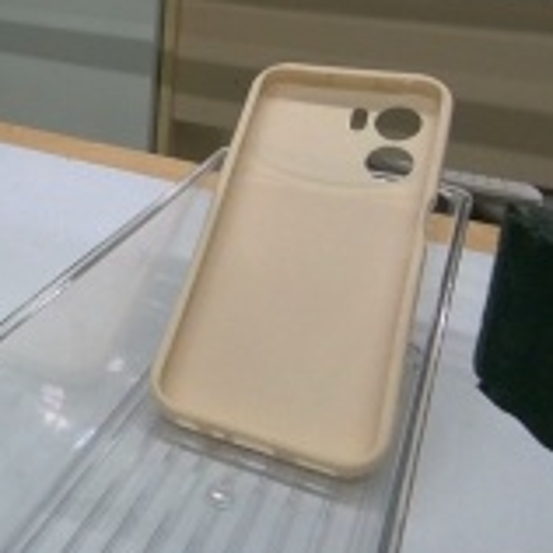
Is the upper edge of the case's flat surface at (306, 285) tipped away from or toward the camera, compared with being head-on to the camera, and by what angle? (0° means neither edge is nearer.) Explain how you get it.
Normal (right, down, forward): (0.02, -0.51, -0.86)
Result: 30° away
